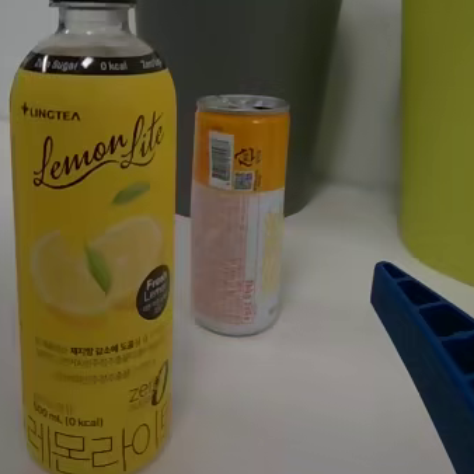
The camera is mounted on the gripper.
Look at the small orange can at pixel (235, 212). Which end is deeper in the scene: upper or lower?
Lower.
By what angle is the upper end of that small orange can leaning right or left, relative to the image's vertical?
0°.
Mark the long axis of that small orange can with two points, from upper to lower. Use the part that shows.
(236, 95) and (234, 336)
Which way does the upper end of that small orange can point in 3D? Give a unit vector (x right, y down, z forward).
x=0.01, y=-0.92, z=-0.40
